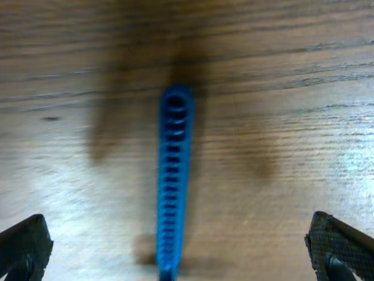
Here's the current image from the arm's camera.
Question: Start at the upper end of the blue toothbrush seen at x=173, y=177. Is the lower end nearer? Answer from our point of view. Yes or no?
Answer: No

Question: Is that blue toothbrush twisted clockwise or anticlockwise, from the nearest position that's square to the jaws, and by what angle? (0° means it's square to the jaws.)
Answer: 3° clockwise

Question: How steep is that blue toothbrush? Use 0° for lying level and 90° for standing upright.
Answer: 1°

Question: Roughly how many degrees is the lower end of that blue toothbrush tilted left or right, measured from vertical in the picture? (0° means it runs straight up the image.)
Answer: 3° left

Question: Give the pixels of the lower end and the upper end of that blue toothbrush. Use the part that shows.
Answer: x=167, y=280 and x=178, y=84

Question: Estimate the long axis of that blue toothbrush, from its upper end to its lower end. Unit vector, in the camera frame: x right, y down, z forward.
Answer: (-0.07, 0.86, 0.51)

